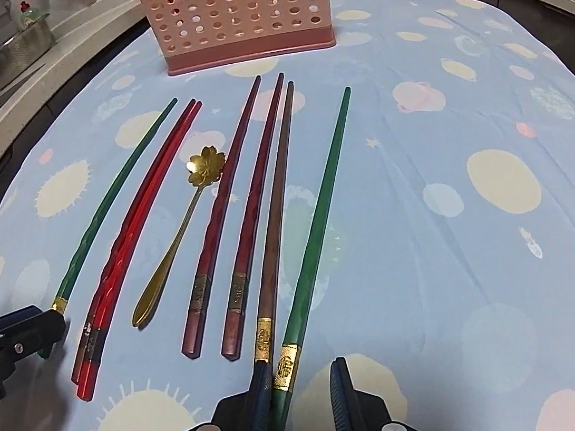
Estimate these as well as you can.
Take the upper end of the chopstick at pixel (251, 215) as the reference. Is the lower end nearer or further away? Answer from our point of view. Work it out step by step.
Ends: lower (229, 360); upper (282, 73)
Axis, upper to lower (right, down, forward): (-0.08, 0.77, -0.63)
Result: nearer
